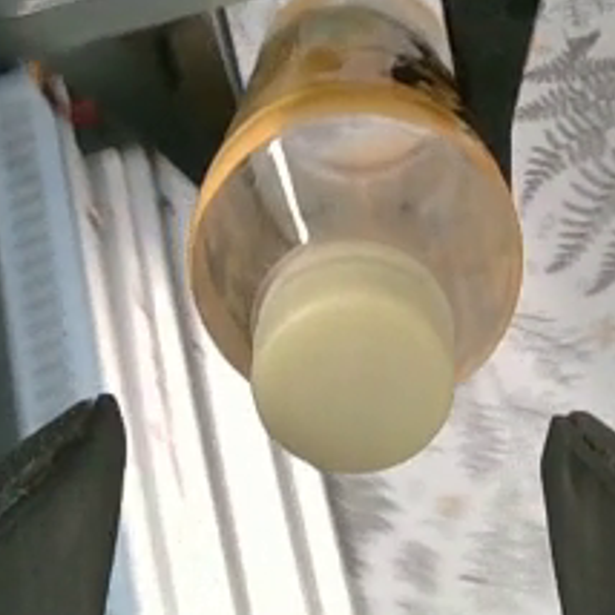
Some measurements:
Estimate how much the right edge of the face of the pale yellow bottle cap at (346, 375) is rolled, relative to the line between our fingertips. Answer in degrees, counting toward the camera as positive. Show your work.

Normal (right, down, forward): [-0.06, 0.26, -0.96]
Line between the fingertips: [1.00, 0.00, -0.04]
Result: 1

